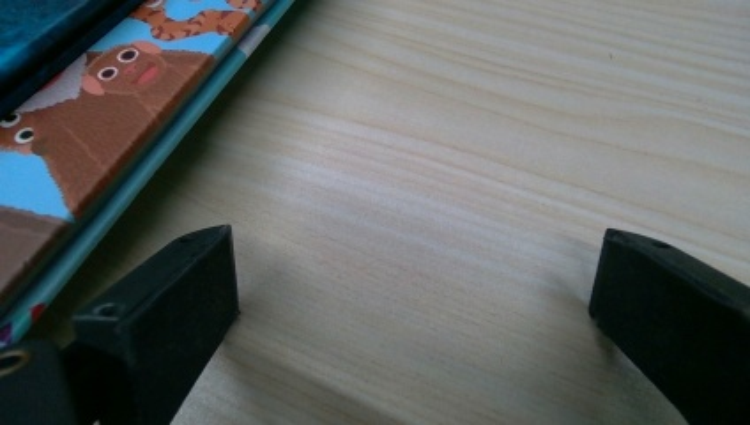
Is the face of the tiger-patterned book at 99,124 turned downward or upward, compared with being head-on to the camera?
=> up
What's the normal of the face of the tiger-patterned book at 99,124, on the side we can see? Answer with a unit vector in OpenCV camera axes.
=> (0.03, -0.47, -0.88)
